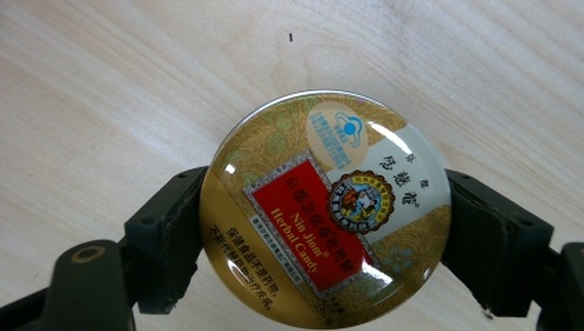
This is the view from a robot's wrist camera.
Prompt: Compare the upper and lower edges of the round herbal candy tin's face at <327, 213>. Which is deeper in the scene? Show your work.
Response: Normal (right, down, forward): [-0.03, 0.20, -0.98]
Result: Lower.

